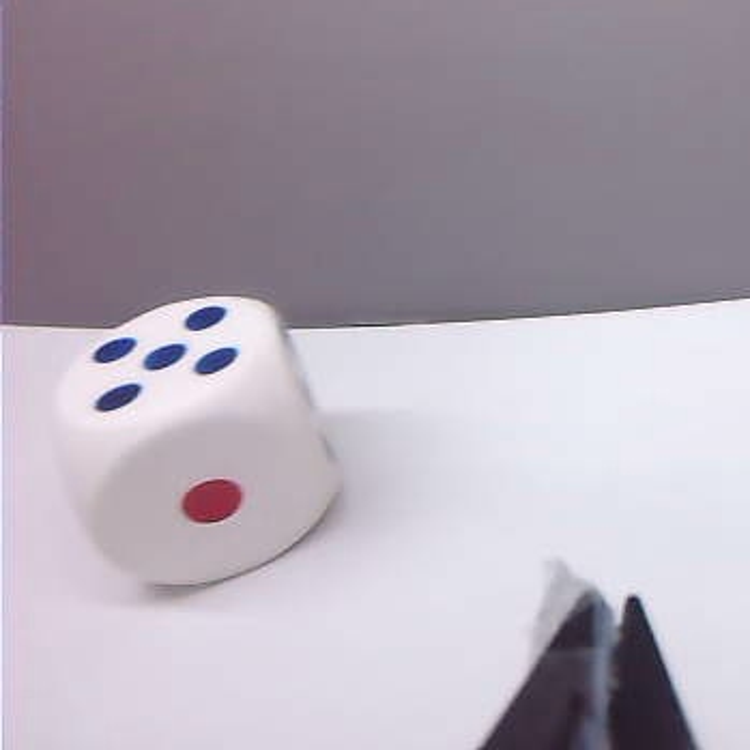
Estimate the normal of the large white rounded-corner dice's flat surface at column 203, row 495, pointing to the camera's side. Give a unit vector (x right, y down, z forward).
(0.14, 0.55, -0.83)
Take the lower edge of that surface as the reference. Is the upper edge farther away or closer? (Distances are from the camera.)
Closer
